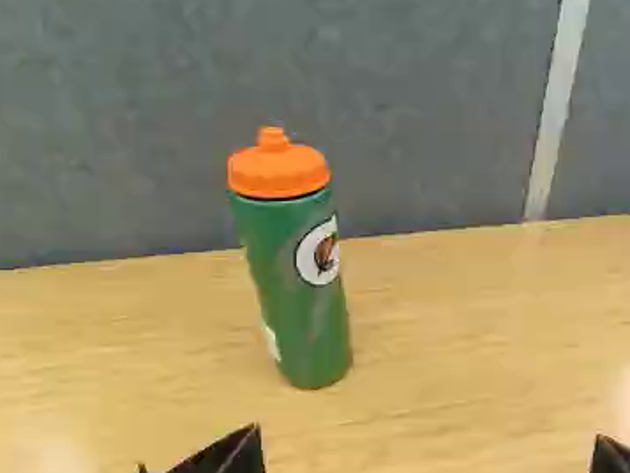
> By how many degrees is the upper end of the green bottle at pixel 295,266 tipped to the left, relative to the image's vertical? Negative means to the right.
10
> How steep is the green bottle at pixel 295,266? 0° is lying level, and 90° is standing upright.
88°.
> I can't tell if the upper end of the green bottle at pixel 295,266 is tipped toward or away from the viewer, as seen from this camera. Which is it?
Toward.
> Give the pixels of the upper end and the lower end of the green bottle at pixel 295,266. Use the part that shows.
269,127 and 317,387
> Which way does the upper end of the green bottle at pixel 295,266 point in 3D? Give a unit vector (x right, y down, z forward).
[-0.10, -0.91, -0.40]
